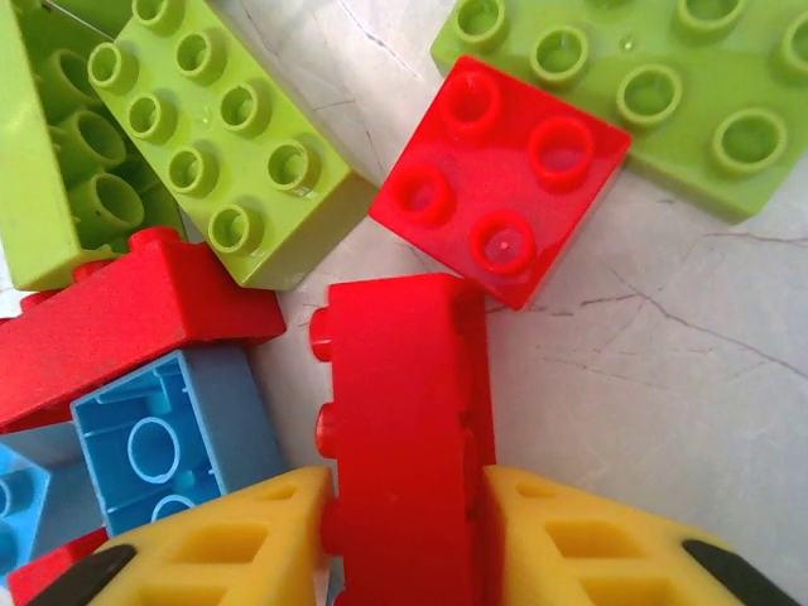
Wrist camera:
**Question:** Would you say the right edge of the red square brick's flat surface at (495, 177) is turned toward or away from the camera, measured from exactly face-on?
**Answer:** Toward

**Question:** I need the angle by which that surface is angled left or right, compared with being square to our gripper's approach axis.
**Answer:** 21 degrees left

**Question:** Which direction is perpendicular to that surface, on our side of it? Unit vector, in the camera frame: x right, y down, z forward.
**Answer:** (-0.32, -0.03, -0.95)

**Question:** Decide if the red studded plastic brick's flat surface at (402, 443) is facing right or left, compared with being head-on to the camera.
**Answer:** Left

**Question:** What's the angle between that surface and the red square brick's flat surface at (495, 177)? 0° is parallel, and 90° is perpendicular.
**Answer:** 6 degrees

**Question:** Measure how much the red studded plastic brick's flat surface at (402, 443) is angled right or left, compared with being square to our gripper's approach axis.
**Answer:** 14 degrees left

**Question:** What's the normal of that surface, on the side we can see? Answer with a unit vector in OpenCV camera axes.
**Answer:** (-0.22, -0.01, -0.97)

